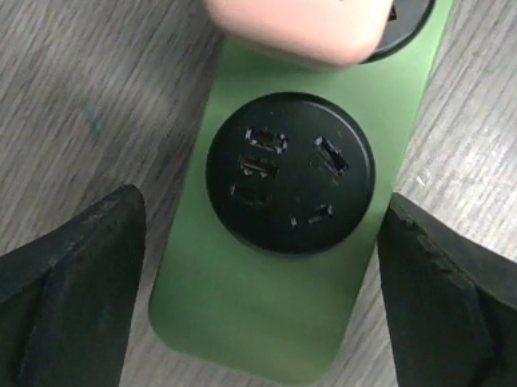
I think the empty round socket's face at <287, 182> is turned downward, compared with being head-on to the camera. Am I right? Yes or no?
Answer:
Yes.
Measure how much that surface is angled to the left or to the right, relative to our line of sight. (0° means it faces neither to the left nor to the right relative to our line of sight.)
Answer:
0°.
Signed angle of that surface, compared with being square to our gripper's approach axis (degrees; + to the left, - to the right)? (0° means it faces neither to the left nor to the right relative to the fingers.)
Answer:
2
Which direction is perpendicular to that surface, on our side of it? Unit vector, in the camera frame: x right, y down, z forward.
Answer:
x=-0.05, y=0.22, z=-0.97
